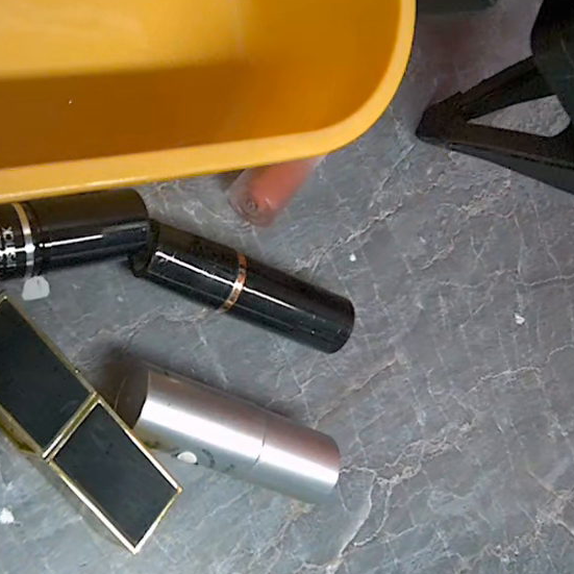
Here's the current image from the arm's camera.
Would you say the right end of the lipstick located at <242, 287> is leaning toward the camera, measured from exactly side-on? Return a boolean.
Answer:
False
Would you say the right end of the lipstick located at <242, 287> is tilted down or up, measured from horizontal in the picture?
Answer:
Down
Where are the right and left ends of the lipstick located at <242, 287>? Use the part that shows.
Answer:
<351, 332> and <137, 243>
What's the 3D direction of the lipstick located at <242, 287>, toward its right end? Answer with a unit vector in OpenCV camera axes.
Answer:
[0.77, 0.32, 0.56]
